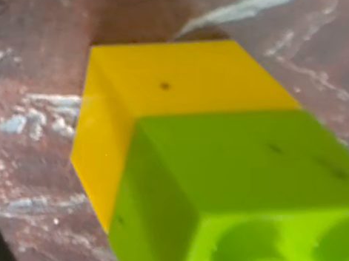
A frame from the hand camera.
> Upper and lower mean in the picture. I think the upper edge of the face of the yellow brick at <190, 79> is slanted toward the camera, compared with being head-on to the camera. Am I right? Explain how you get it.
Normal (right, down, forward): [0.28, -0.70, -0.66]
Result: No
